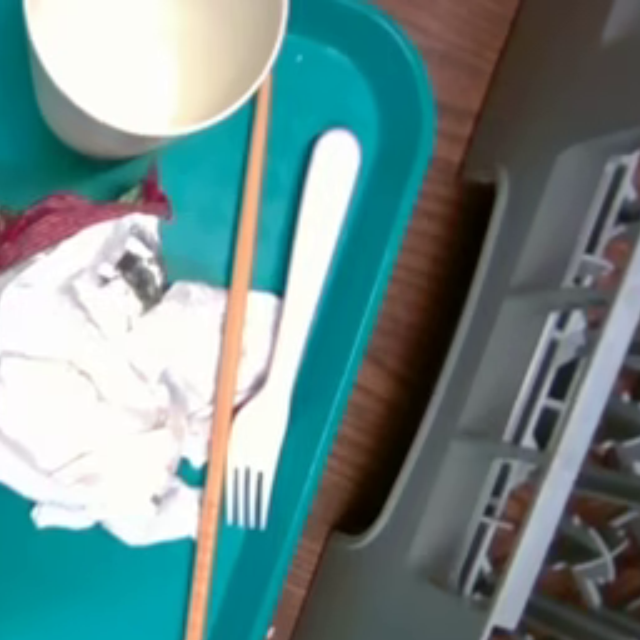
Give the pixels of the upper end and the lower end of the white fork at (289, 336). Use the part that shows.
(349, 130) and (235, 524)
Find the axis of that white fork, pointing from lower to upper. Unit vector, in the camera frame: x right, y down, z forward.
x=0.25, y=-0.96, z=0.12
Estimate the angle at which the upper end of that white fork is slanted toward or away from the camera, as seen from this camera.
5 degrees away
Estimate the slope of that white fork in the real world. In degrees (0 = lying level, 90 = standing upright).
1 degree
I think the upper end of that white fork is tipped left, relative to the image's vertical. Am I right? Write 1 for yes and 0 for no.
0
